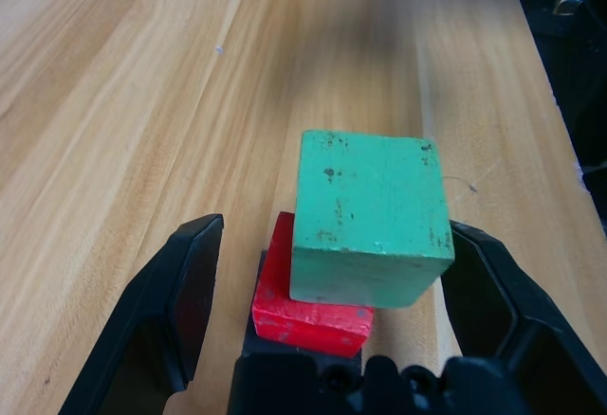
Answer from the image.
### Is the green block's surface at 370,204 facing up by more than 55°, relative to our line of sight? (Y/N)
N

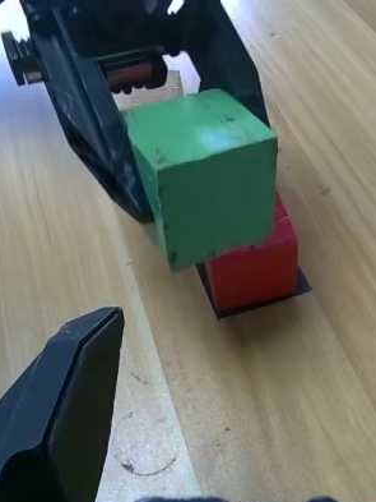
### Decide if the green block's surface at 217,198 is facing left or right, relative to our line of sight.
Right.

